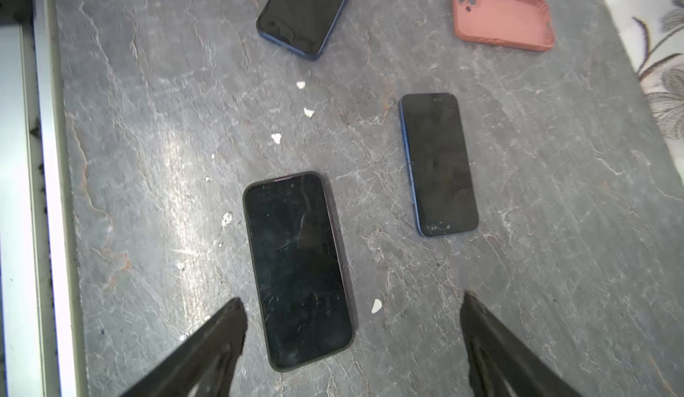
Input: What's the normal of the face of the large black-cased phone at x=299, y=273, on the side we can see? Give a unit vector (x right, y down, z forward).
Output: [0.16, -0.08, -0.98]
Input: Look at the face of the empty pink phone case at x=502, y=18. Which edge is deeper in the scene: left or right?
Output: The right edge.
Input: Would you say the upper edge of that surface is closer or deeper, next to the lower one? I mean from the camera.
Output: Deeper.
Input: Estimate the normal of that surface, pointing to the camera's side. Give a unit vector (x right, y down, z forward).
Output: [0.16, -0.10, -0.98]
